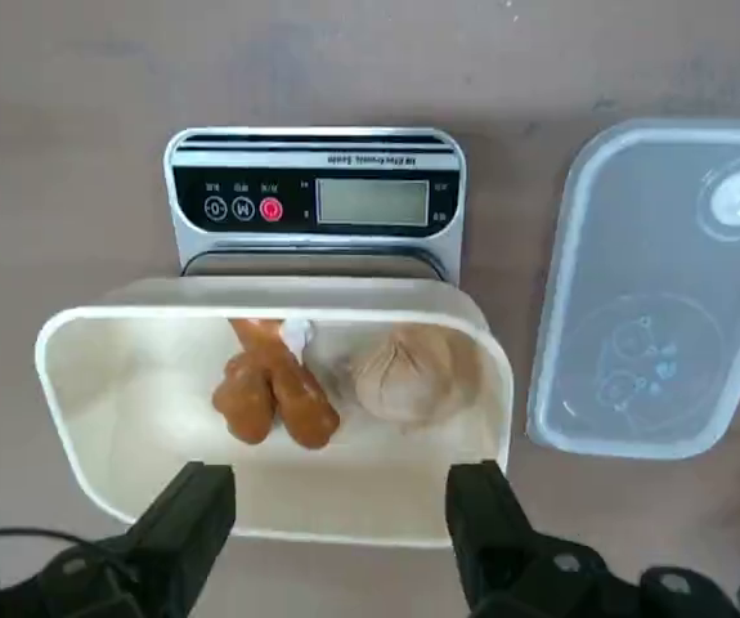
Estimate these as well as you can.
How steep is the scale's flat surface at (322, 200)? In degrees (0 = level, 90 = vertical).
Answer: 1 deg
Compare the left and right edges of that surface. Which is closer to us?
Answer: Right
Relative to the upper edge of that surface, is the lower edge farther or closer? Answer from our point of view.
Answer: Farther
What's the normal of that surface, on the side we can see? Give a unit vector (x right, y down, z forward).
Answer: (-0.10, 0.39, -0.92)
